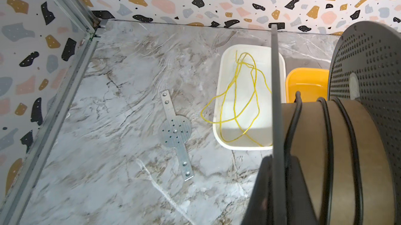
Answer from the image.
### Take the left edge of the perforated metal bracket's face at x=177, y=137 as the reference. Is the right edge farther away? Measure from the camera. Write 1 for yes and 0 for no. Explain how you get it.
Normal (right, down, forward): x=-0.11, y=-0.31, z=-0.95
Result: 0

